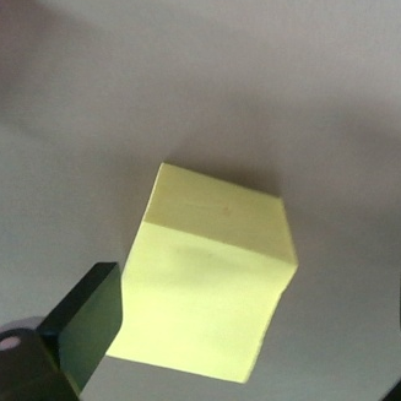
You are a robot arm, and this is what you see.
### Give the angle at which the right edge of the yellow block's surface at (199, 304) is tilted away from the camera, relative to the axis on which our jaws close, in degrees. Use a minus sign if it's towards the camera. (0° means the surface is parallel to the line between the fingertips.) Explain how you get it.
Normal (right, down, forward): [-0.04, 0.43, -0.90]
Line between the fingertips: [0.98, 0.00, -0.19]
Result: 8

